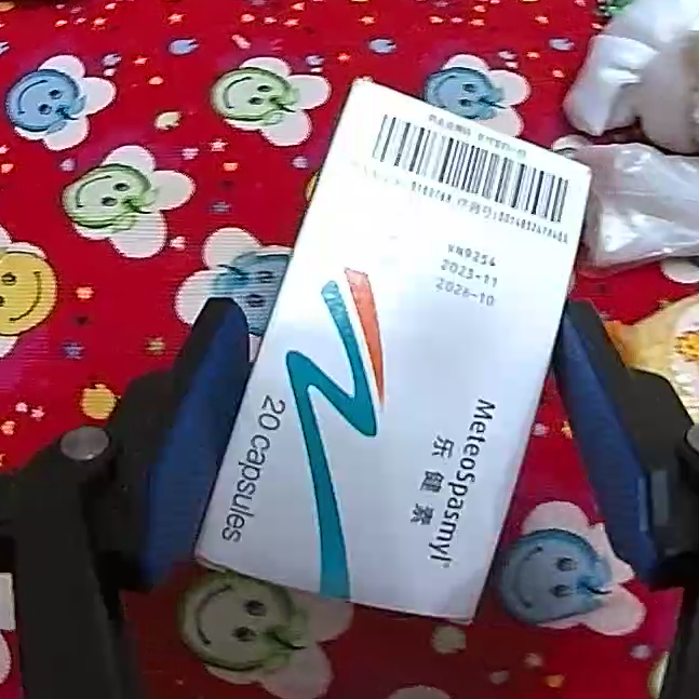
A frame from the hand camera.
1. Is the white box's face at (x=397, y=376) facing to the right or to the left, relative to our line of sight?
right
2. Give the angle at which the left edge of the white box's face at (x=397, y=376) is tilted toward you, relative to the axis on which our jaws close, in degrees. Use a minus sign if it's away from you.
12
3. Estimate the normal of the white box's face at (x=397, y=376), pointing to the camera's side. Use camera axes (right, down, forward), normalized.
(0.15, 0.00, -0.99)
